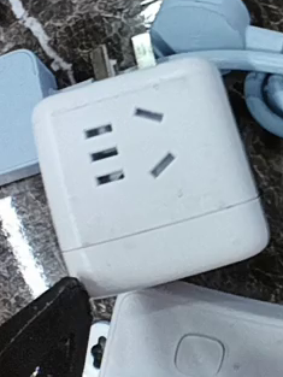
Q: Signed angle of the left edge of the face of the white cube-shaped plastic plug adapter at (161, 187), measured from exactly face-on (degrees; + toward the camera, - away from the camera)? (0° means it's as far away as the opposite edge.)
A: -7
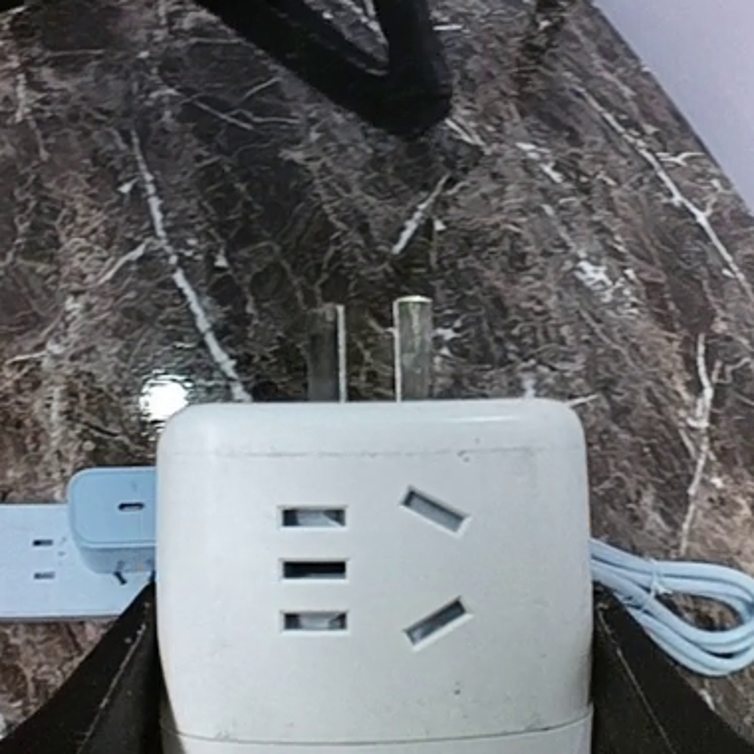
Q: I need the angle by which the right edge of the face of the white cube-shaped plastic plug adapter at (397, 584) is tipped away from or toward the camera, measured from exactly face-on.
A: away by 4 deg
